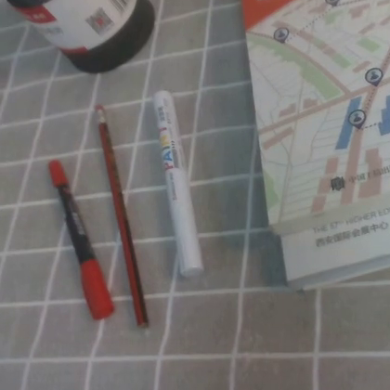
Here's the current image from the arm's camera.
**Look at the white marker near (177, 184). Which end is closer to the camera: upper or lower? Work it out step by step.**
Ends: upper (162, 91); lower (192, 275)
Axis, lower to upper (right, down, forward): (-0.15, -0.84, 0.53)
Result: the lower end

